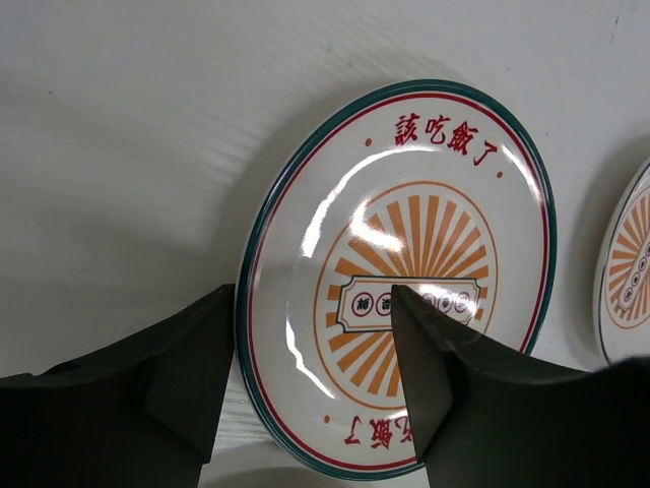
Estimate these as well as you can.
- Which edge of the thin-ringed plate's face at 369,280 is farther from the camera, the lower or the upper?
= Lower.
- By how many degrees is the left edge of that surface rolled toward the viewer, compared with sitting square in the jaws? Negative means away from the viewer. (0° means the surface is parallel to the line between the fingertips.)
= 28
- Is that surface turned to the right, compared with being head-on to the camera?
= Yep.
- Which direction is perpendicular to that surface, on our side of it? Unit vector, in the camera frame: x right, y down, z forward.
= x=0.47, y=0.17, z=-0.87
